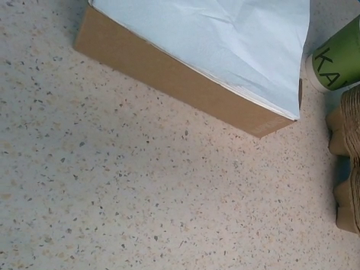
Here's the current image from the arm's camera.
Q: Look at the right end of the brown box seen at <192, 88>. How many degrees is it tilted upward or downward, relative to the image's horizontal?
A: down by 27 deg
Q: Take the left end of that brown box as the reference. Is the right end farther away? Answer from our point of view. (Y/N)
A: Y
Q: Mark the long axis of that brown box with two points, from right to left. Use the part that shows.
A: <285, 135> and <79, 31>
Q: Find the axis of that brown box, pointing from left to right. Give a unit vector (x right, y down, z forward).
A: x=0.88, y=0.35, z=0.32
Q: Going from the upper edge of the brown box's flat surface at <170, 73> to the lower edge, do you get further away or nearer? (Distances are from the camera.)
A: further away
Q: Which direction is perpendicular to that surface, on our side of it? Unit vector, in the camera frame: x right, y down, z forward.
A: x=-0.22, y=0.90, z=-0.39
